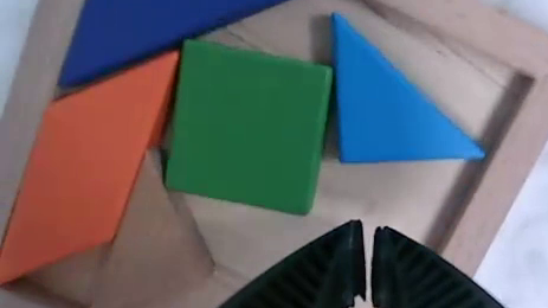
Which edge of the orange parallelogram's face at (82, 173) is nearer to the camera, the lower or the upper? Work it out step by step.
Normal (right, down, forward): x=-0.27, y=0.18, z=-0.95
Result: Upper.
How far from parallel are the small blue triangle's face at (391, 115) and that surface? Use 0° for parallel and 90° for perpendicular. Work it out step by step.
Normal (right, down, forward): x=-0.21, y=0.09, z=-0.97
Other normal: x=-0.27, y=0.18, z=-0.95
Result: 7 degrees.
